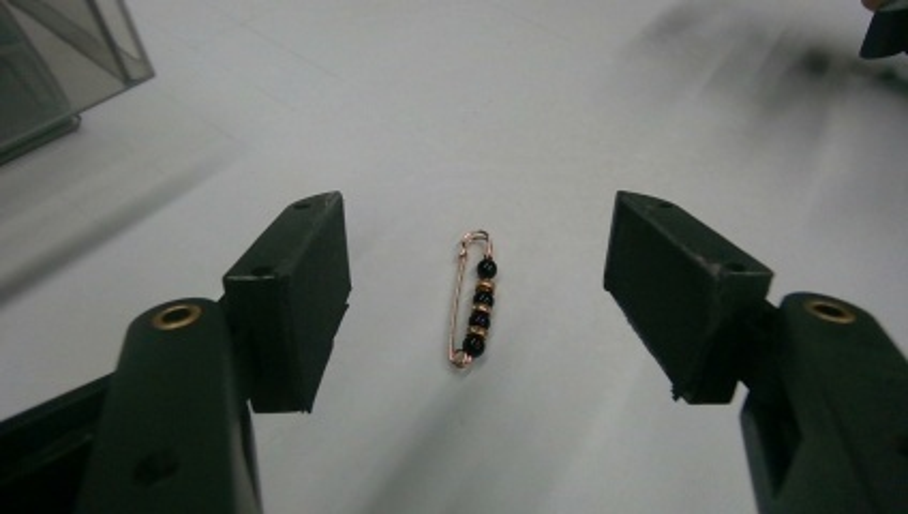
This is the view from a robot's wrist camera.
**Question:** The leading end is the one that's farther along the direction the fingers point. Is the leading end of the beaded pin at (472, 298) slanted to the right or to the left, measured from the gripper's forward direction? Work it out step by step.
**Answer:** Ends: upper (479, 230); lower (464, 368)
Axis, lower to upper (right, down, forward): (0.11, -0.79, 0.60)
Fingers: (0.00, -0.30, 0.95)
Result: to the right

